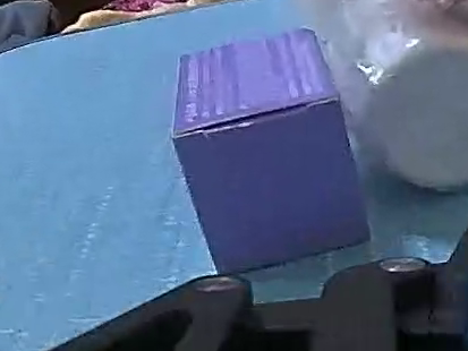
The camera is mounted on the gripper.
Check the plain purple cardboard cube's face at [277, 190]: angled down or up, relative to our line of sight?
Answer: down
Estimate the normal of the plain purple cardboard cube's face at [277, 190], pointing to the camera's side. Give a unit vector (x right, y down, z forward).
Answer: [0.00, 0.48, -0.88]
